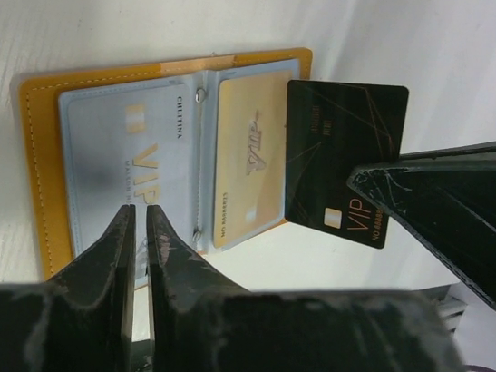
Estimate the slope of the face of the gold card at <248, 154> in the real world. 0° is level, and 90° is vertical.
3 degrees

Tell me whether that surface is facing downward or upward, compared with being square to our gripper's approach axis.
upward

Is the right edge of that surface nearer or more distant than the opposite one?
more distant

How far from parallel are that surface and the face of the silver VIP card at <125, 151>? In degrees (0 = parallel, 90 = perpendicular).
3 degrees

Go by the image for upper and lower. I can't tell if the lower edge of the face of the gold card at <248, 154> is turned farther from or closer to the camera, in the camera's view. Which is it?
farther from the camera

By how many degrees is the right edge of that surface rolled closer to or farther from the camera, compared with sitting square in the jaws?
34 degrees farther from the camera

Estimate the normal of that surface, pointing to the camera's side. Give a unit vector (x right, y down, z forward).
(0.74, 0.30, -0.61)

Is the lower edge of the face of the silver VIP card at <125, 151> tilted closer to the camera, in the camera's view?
no

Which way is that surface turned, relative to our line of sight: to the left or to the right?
to the right

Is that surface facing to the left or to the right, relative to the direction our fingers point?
to the right

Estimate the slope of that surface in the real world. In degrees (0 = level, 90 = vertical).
2 degrees

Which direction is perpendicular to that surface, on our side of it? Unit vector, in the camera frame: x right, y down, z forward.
(0.71, 0.32, -0.63)

